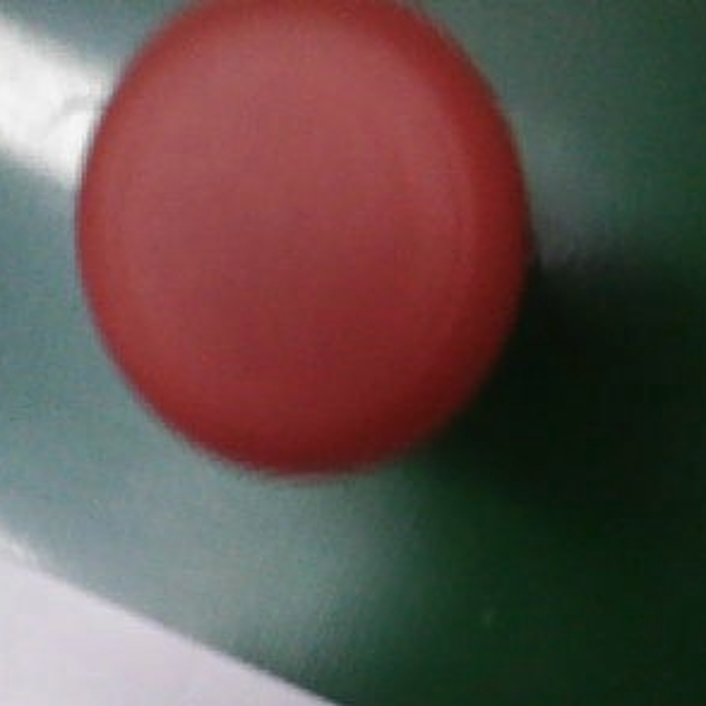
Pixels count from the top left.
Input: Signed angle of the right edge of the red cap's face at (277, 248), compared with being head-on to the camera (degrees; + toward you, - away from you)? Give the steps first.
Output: Normal (right, down, forward): x=-0.13, y=0.04, z=-0.99
Result: 11
